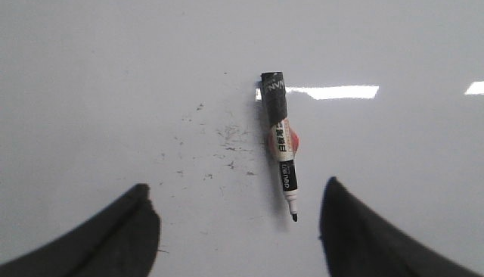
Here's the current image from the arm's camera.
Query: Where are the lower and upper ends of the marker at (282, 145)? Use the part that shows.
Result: (296, 221) and (269, 72)
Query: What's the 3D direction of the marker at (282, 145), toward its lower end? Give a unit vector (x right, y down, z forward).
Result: (0.18, 0.98, 0.07)
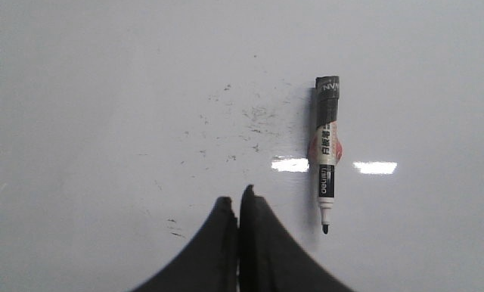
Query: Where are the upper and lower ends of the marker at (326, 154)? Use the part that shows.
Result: (327, 76) and (325, 233)
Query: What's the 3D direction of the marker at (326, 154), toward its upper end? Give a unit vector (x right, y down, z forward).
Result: (0.04, -0.99, 0.11)
